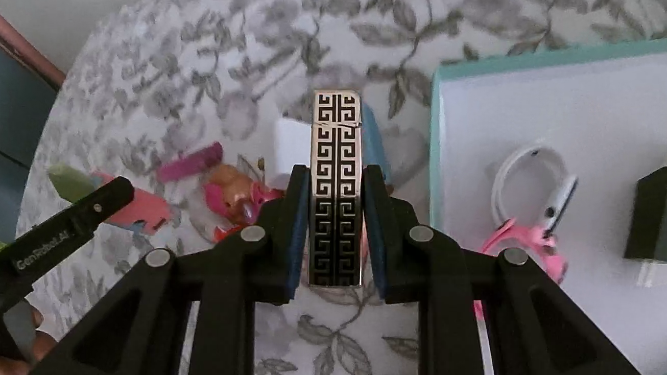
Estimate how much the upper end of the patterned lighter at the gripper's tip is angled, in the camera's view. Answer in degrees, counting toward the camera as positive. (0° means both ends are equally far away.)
-3
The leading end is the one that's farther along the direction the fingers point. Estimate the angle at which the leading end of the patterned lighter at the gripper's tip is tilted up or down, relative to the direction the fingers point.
Up by 55°
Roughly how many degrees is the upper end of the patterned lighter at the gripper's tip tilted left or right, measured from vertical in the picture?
0°
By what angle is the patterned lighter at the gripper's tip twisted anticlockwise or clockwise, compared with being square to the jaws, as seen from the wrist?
0°
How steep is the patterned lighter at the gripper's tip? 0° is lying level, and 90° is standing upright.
11°
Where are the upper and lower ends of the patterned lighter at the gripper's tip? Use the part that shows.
x=336, y=90 and x=337, y=286
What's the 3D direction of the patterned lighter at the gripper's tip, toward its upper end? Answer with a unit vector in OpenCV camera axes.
x=-0.01, y=-1.00, z=0.05
